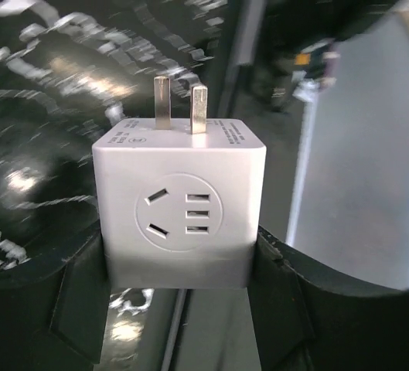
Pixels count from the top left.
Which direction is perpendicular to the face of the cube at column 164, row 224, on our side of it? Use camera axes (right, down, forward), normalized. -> x=0.06, y=0.36, z=-0.93
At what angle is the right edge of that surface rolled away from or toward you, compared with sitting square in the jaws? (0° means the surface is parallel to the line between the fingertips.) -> 0°.
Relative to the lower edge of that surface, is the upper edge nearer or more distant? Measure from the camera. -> Nearer.
